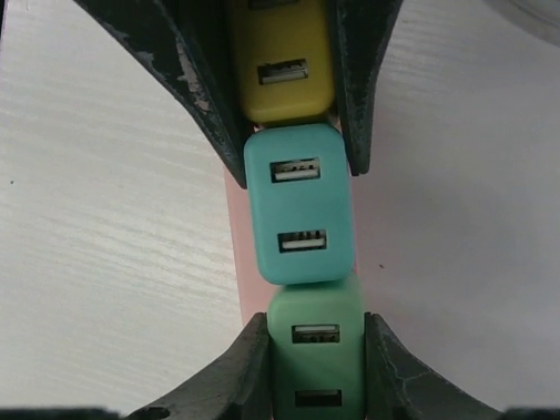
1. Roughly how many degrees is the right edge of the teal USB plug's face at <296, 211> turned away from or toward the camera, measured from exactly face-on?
6 degrees toward the camera
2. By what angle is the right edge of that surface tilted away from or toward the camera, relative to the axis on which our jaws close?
2 degrees toward the camera
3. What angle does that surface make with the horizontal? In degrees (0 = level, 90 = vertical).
1 degree
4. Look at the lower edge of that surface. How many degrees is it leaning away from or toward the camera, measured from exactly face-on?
2 degrees away from the camera
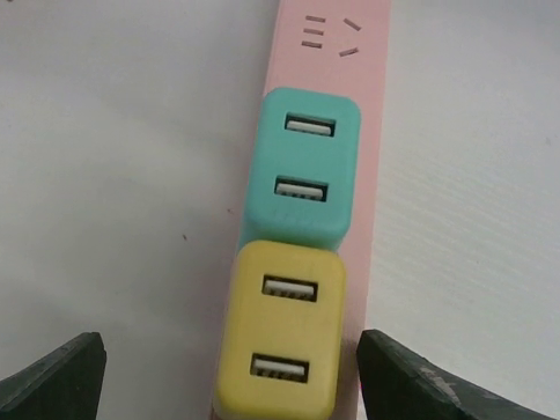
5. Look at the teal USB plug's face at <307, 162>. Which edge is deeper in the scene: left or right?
the right edge
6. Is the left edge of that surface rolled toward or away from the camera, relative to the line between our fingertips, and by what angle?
3 degrees toward the camera
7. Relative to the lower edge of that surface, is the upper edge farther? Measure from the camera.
yes
